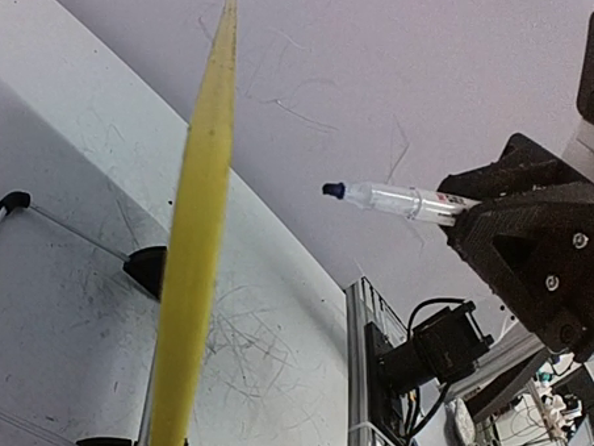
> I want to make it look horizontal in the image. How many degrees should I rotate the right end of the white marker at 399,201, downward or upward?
turn it 10° upward
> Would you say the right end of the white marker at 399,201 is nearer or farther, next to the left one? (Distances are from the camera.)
farther
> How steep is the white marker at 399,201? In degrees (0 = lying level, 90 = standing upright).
28°
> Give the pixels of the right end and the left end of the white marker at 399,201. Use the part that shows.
476,214 and 323,189
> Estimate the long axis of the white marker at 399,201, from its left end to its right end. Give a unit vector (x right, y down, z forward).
[0.87, 0.09, 0.48]
